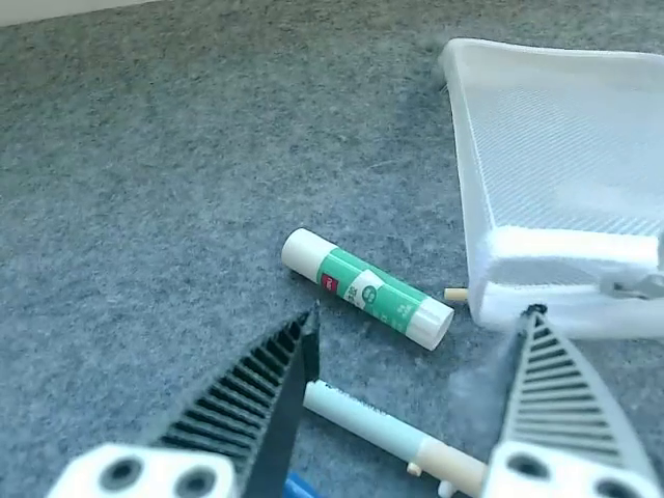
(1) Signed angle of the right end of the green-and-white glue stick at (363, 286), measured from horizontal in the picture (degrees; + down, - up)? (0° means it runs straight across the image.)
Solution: 31
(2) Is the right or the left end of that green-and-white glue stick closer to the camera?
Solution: Right.
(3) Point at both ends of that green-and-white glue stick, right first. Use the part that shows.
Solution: (444, 334) and (286, 240)
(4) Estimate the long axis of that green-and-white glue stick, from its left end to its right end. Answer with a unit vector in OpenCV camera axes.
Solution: (0.77, 0.44, -0.47)
